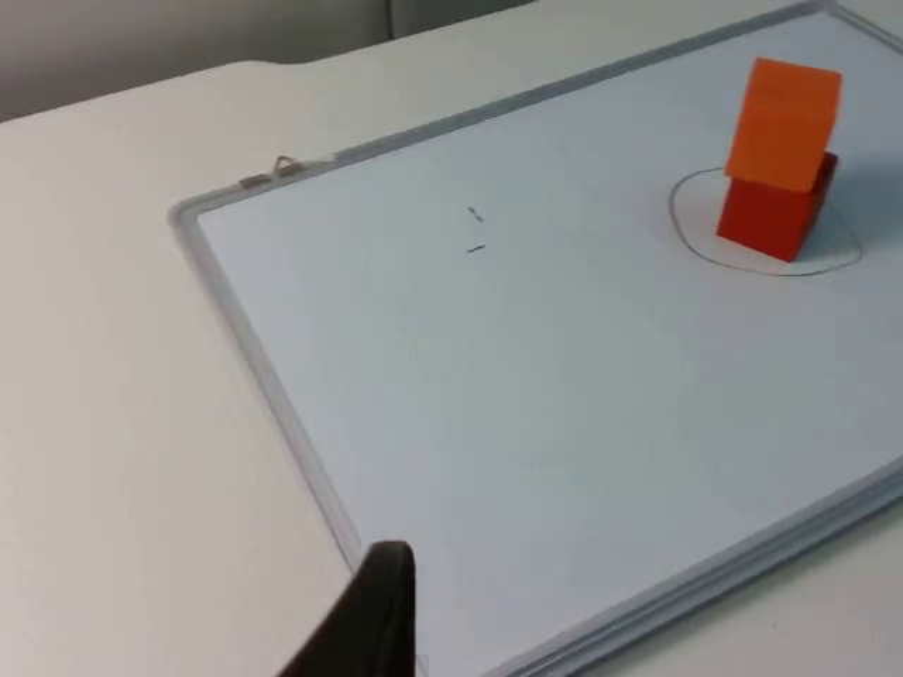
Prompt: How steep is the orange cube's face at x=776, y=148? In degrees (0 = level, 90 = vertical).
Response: 85 degrees.

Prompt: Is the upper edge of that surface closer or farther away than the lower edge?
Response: Closer.

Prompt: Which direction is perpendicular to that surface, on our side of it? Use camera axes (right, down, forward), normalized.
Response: (-0.44, 0.62, -0.65)

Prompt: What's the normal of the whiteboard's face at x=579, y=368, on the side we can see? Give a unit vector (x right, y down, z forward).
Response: (-0.03, -0.66, -0.75)

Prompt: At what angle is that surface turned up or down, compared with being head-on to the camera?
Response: 40 degrees up.

